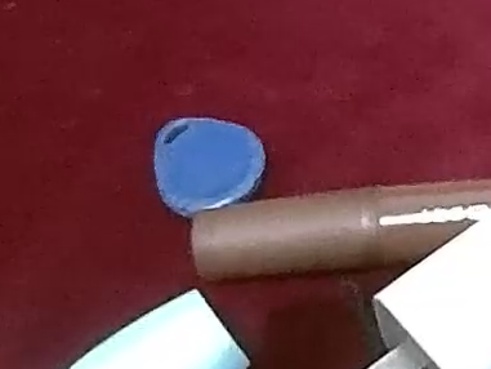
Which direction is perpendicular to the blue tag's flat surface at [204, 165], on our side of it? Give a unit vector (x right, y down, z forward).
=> x=-0.24, y=-0.58, z=-0.77
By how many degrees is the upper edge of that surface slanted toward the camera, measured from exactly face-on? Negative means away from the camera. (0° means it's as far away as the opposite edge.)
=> -39
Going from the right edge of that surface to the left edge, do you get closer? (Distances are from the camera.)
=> No.
